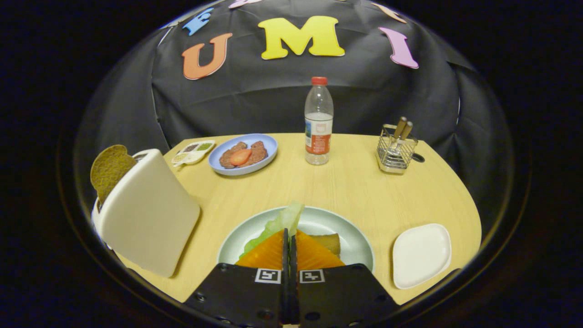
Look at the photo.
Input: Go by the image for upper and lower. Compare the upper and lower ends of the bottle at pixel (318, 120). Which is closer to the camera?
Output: The upper end
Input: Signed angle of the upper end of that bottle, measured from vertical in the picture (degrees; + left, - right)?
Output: 0
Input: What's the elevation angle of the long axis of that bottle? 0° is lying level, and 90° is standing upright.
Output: 85°
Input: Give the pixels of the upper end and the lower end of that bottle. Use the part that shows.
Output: (317, 76) and (317, 164)
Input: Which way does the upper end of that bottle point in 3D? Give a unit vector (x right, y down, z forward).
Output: x=-0.06, y=-0.87, z=-0.50
